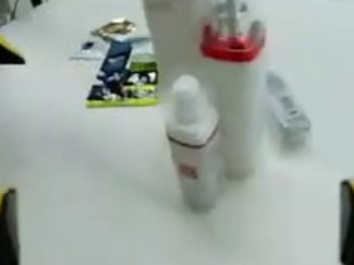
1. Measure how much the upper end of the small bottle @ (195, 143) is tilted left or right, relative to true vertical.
right by 2 degrees
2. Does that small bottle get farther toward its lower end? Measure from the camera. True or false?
true
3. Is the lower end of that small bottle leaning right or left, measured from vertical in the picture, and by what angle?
right by 8 degrees
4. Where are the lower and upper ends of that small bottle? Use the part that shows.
(204, 210) and (185, 75)
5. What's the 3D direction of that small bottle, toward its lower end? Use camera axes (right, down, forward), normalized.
x=0.13, y=0.76, z=0.64
